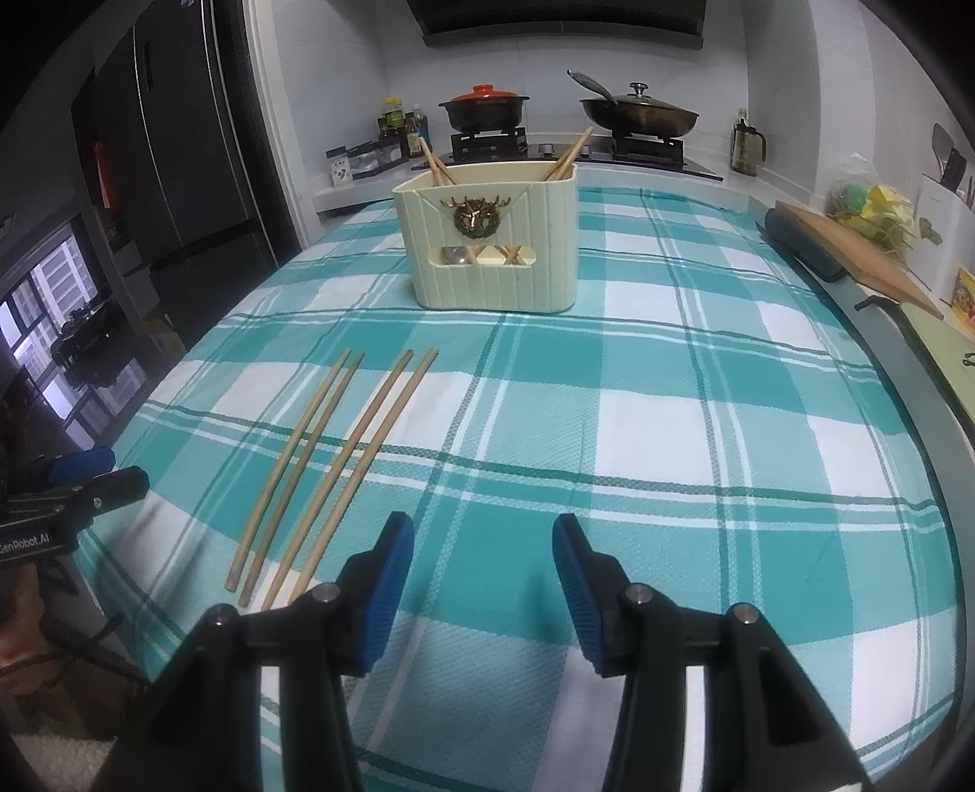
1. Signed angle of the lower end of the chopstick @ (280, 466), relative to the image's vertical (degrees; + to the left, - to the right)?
27
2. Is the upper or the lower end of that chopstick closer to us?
The lower end
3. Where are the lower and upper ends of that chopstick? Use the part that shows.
(227, 589) and (347, 348)
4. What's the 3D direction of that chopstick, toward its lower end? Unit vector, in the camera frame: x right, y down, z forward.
x=-0.12, y=0.68, z=-0.72
